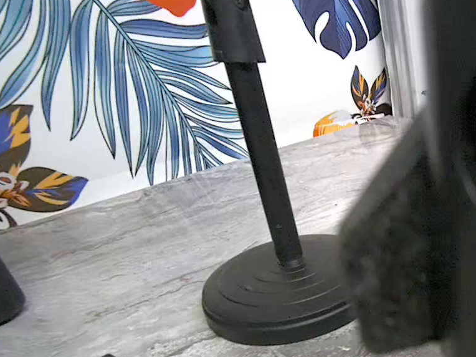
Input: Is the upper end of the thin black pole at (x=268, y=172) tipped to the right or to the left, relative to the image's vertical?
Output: left
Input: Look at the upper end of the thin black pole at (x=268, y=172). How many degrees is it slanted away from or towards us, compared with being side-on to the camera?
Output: 11 deg towards
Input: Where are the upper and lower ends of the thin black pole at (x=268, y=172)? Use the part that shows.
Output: (x=241, y=62) and (x=292, y=266)
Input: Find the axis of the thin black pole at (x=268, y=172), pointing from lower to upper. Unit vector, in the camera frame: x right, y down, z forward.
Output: [-0.18, -0.96, -0.19]
